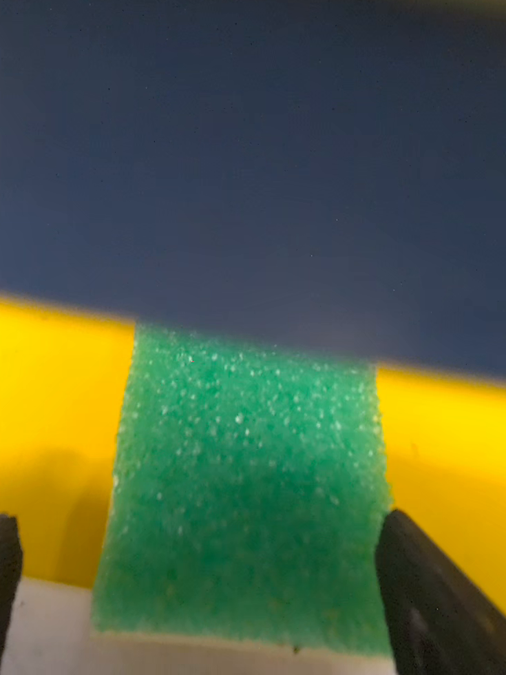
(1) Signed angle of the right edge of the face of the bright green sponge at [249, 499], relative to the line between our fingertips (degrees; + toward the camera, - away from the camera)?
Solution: -3
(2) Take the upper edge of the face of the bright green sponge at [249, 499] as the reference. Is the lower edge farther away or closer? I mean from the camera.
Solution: closer
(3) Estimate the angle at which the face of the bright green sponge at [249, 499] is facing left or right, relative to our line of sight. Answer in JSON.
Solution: {"direction": "right", "degrees": 9}
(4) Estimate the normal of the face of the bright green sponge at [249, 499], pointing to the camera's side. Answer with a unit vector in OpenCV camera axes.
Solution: [0.16, -0.46, -0.87]
